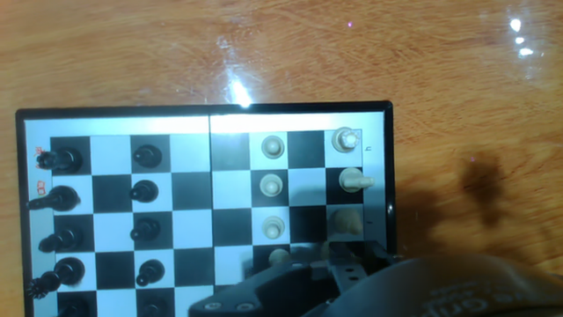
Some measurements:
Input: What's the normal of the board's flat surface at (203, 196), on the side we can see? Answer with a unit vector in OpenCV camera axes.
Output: (0.04, 0.02, -1.00)
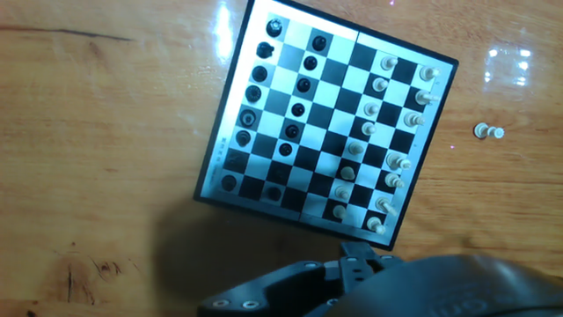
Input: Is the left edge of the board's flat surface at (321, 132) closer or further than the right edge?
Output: closer
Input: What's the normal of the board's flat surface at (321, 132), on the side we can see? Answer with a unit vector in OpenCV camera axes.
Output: (0.11, 0.16, -0.98)
